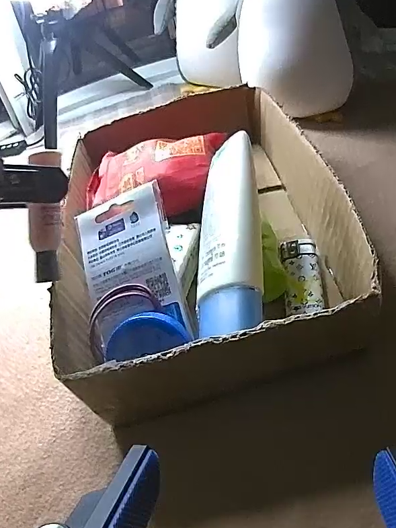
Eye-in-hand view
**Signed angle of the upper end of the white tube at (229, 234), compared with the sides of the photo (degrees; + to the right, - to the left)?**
2

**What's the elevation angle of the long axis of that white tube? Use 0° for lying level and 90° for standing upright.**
14°.

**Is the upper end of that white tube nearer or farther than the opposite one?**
Farther.

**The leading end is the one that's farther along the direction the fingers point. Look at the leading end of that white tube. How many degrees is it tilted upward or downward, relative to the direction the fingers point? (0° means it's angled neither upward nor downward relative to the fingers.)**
Up by 58°.

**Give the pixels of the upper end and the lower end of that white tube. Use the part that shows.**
(233, 131) and (227, 337)

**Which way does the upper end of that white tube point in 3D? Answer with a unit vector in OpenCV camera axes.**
(0.05, -0.88, 0.48)

